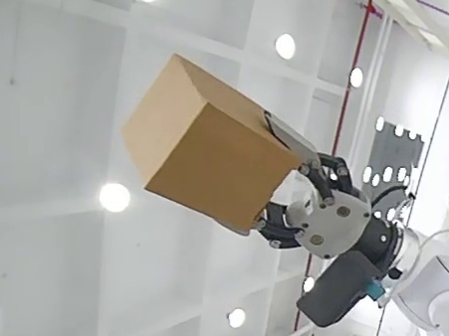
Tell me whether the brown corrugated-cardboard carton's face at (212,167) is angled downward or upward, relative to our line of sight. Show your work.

Normal (right, down, forward): x=0.26, y=0.50, z=-0.83
Result: Downward

